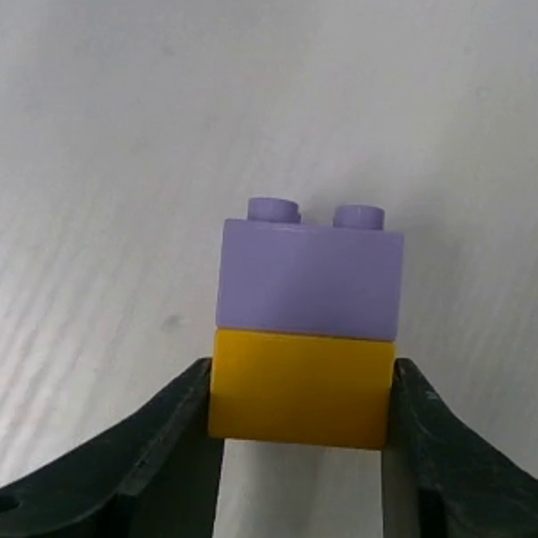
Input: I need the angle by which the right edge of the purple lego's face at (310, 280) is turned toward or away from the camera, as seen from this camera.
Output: Toward the camera by 2°
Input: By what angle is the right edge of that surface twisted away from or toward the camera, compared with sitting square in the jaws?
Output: Toward the camera by 1°
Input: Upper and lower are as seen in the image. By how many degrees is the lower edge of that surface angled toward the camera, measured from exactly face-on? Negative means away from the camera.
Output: 0
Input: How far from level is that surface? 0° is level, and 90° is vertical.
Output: 3°
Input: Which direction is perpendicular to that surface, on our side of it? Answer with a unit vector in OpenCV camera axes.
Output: x=-0.10, y=-0.02, z=-0.99
